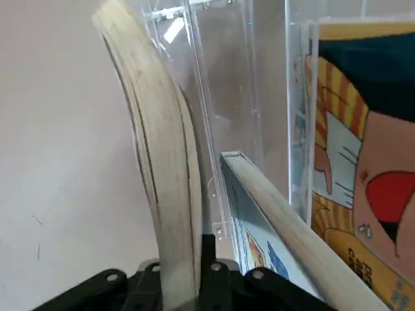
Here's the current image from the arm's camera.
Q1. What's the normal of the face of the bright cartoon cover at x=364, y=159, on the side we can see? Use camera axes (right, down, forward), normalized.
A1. [-0.97, 0.22, -0.09]

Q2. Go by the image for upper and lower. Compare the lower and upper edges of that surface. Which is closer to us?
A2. The upper edge

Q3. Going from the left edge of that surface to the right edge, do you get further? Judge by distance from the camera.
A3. No

